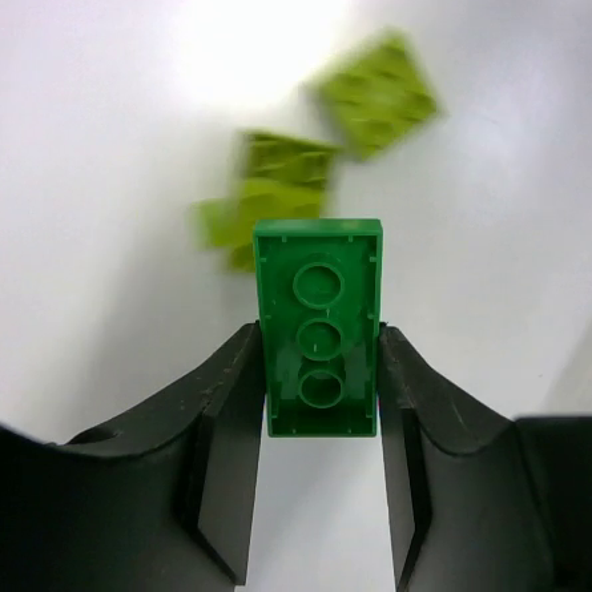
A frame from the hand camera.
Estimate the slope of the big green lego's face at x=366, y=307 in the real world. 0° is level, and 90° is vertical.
12°
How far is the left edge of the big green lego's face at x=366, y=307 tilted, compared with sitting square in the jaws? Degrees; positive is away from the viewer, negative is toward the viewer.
-2
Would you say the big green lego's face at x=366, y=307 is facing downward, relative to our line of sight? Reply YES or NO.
YES
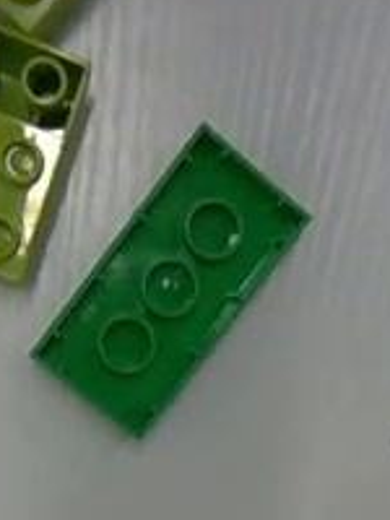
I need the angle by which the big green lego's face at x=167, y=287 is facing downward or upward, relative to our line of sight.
3° upward
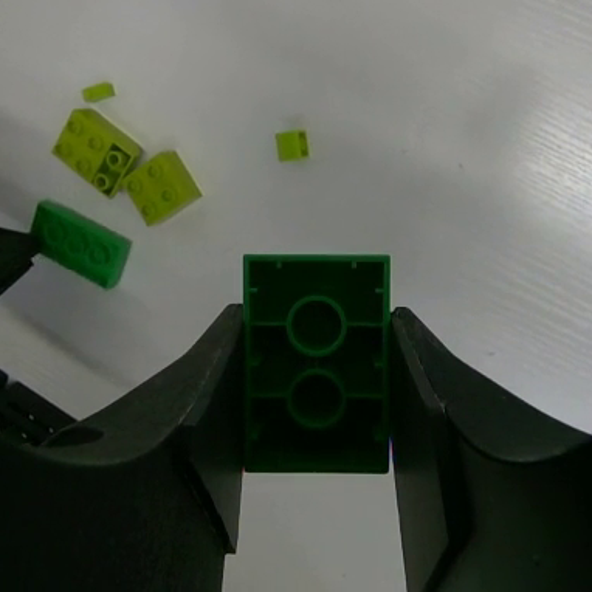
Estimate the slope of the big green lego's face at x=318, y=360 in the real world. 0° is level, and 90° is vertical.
23°
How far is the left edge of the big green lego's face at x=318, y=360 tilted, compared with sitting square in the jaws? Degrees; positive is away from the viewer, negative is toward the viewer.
0
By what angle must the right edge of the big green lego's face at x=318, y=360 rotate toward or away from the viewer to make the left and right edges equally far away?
0°
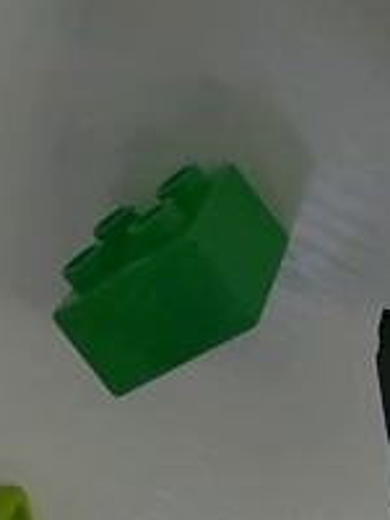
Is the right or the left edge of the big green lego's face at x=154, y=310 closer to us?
the right edge
